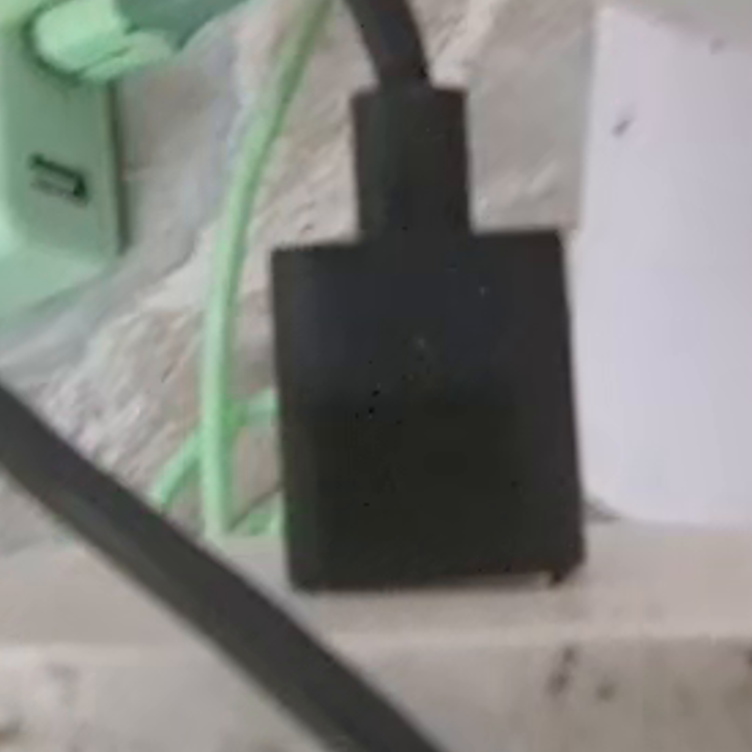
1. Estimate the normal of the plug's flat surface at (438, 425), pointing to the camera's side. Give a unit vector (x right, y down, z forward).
(-0.13, -0.14, -0.98)
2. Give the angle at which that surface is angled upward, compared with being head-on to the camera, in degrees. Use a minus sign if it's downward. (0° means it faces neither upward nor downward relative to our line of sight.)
6
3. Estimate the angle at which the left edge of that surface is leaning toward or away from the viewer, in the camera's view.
away by 6°
